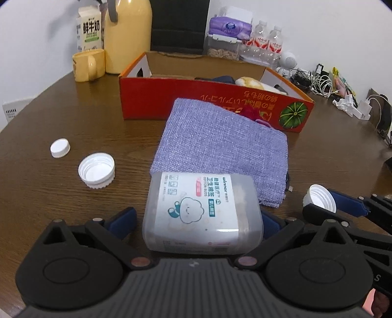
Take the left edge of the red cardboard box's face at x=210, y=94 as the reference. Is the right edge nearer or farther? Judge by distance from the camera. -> Farther
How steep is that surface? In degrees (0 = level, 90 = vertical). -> 87 degrees
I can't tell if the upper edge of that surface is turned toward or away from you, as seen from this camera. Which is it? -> Toward
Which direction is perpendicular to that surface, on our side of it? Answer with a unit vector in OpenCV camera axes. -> x=0.08, y=0.72, z=-0.69
